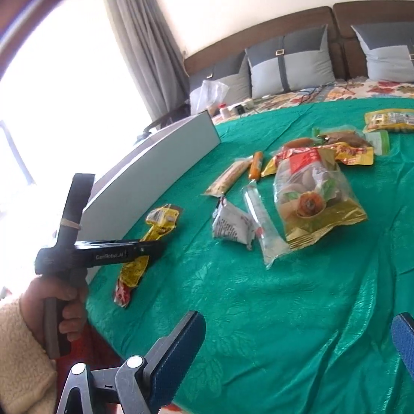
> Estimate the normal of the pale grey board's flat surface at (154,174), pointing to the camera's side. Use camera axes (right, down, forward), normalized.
x=0.64, y=0.06, z=-0.77
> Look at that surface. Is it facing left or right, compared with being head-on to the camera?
right
